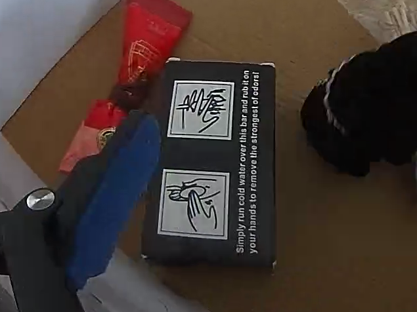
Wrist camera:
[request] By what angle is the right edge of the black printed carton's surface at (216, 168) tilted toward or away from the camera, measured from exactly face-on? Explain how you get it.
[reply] Normal (right, down, forward): x=-0.13, y=-0.30, z=-0.95
Result: toward by 7 degrees
